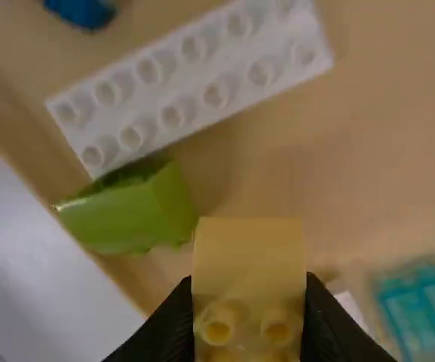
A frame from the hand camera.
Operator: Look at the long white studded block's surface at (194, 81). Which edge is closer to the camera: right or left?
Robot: The right edge.
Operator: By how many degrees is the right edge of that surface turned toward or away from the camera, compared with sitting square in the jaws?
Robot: 1° toward the camera.
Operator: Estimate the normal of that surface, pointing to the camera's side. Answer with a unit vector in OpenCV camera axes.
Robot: x=-0.12, y=0.33, z=-0.94
